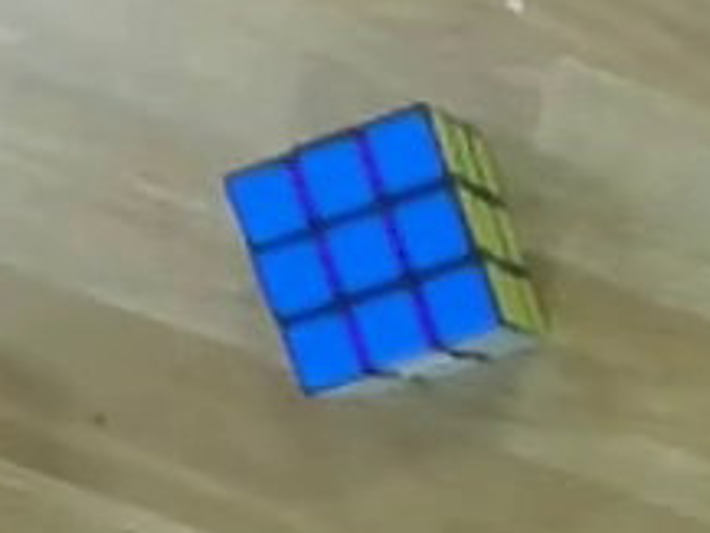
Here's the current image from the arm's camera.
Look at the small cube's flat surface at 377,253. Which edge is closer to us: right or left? The right edge.
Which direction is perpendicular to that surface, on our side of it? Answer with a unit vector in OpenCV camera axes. [-0.26, 0.02, -0.97]
